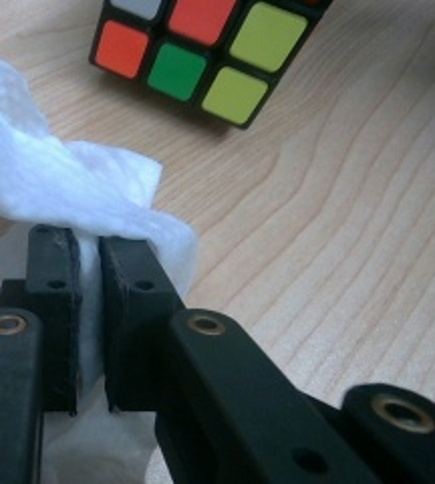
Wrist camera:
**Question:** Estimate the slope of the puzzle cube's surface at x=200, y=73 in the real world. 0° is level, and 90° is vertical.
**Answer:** 80 degrees

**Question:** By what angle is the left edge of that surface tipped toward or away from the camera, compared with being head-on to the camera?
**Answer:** 12 degrees away

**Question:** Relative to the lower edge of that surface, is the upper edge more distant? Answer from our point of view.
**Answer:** no

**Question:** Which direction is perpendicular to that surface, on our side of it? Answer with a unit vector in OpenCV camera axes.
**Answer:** x=-0.20, y=0.66, z=-0.73

